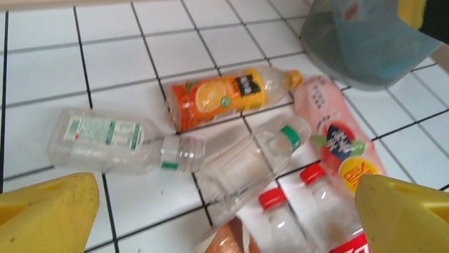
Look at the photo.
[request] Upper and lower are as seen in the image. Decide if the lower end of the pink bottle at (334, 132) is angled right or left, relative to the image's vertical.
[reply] Right.
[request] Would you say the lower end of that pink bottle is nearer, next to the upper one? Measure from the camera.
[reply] Yep.
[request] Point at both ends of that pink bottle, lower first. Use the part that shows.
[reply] (365, 192) and (307, 78)
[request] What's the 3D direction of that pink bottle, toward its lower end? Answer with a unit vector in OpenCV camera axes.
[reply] x=0.22, y=0.86, z=-0.47
